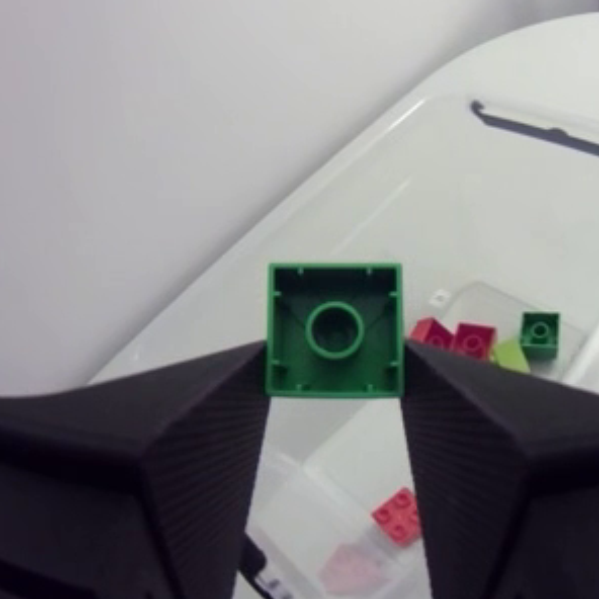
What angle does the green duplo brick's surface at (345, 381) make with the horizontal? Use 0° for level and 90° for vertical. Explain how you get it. Normal (right, down, forward): (-0.08, -0.24, -0.97)
Up: (-0.37, -0.59, -0.71)
Result: 31 degrees
